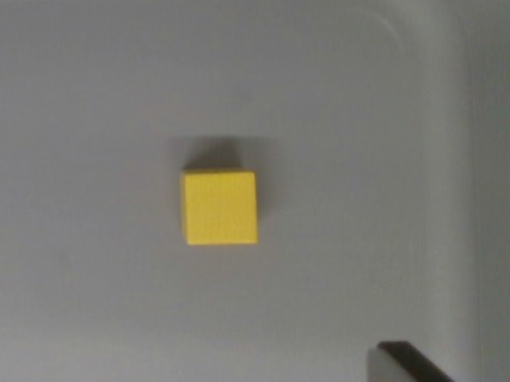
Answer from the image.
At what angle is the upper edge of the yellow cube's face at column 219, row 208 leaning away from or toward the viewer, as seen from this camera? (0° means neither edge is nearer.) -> toward by 7 deg
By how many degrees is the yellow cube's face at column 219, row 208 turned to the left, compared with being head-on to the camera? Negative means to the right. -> -9
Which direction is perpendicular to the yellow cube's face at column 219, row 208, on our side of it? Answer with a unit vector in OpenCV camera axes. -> x=0.20, y=0.09, z=-0.97
